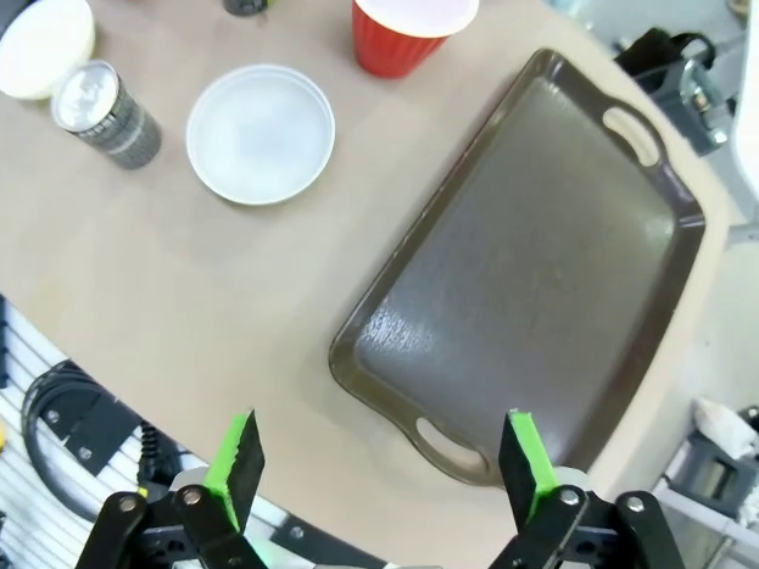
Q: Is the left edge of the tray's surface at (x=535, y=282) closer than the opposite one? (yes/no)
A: yes
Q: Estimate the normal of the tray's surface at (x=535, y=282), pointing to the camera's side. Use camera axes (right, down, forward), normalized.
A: x=0.17, y=-0.02, z=-0.99
